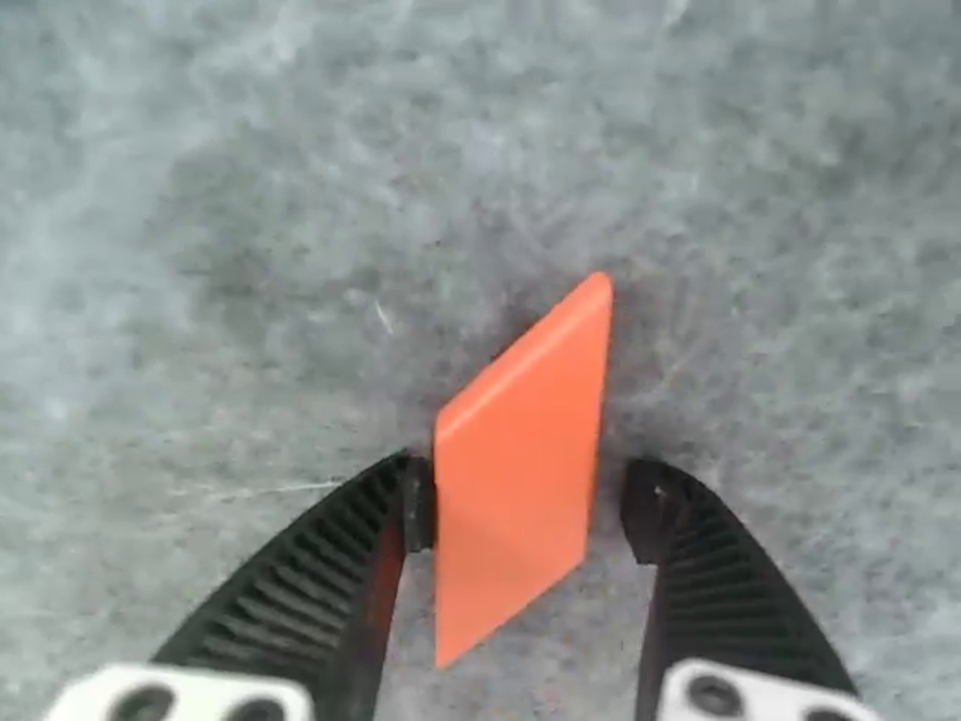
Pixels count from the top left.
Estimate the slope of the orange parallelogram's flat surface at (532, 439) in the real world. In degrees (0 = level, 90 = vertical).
2°
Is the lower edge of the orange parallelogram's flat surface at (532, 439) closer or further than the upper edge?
further
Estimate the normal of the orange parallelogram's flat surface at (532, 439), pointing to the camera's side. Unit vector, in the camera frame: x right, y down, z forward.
[0.02, 0.38, -0.92]
